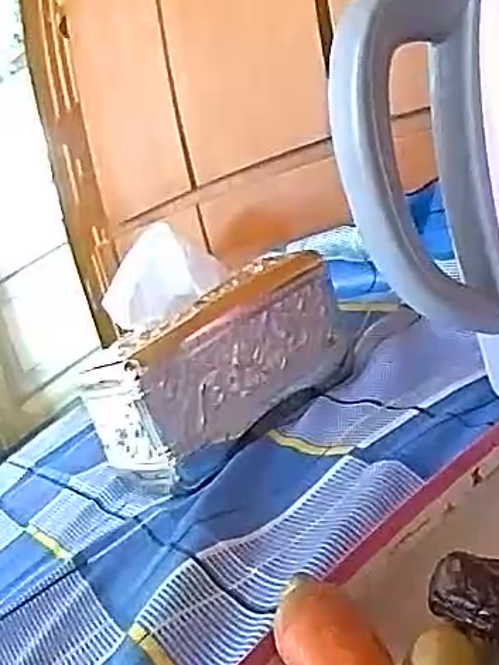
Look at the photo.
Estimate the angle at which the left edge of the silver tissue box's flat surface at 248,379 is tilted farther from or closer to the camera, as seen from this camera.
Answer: 30° closer
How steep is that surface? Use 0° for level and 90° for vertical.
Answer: 86°
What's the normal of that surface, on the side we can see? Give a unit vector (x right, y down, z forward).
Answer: x=0.50, y=-0.06, z=-0.86
